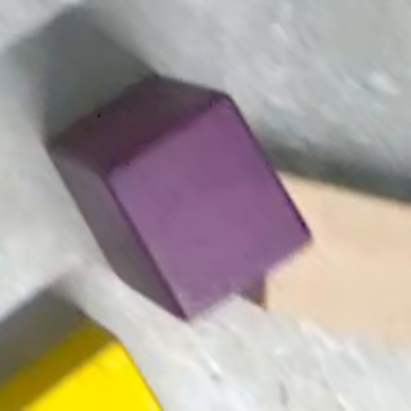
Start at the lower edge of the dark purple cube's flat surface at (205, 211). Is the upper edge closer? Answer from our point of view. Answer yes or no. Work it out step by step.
Normal (right, down, forward): [0.44, 0.18, -0.88]
Result: yes
